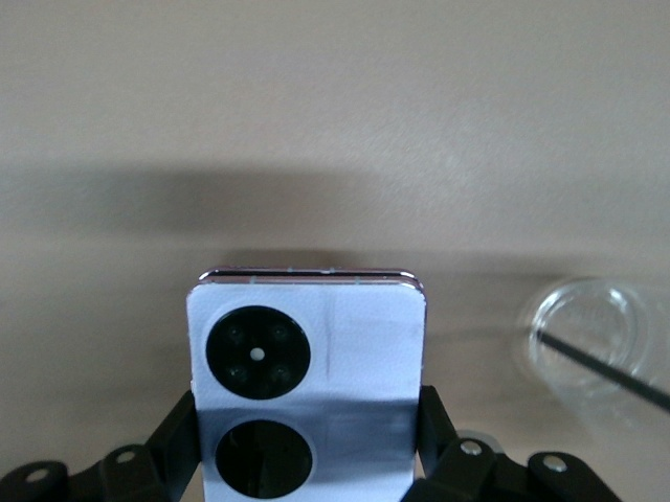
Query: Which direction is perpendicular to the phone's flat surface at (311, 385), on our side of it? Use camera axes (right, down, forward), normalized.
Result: (0.07, 0.24, -0.97)
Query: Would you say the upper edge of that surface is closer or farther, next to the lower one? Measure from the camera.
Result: closer
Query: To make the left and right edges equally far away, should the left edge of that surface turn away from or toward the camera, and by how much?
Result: turn it 1° away from the camera
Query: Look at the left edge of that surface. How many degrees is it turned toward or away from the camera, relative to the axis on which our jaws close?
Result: 4° toward
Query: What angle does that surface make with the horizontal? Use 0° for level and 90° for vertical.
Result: 5°
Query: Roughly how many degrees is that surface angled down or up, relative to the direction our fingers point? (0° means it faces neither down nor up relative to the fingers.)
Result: 7° down
